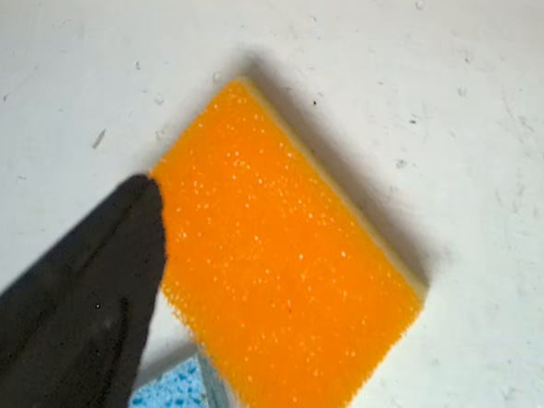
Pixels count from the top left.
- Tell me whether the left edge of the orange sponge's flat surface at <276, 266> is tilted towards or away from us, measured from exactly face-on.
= away from us
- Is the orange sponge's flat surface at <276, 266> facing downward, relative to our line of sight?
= yes
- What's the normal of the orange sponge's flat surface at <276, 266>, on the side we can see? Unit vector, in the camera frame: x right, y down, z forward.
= x=-0.34, y=0.13, z=-0.93
